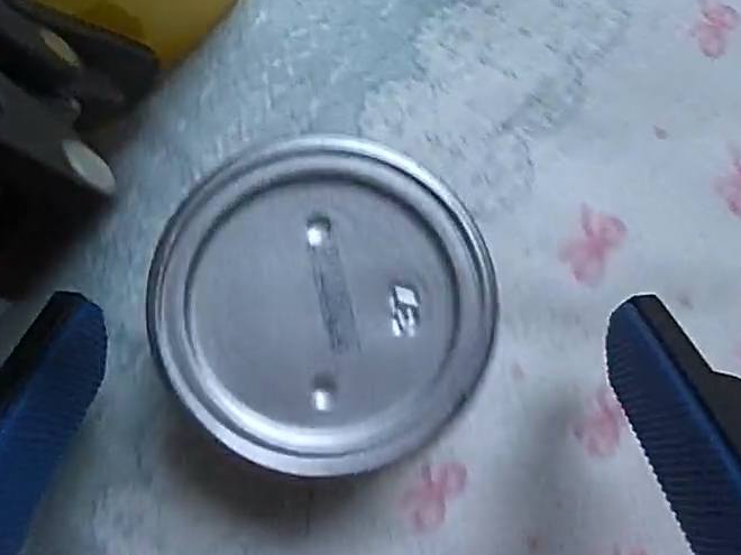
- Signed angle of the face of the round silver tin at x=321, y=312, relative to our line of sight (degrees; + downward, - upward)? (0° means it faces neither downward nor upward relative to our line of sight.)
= 3
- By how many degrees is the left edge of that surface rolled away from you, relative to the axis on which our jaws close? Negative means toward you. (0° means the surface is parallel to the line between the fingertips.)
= -1
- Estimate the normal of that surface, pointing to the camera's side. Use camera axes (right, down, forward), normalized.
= x=0.05, y=0.00, z=-1.00
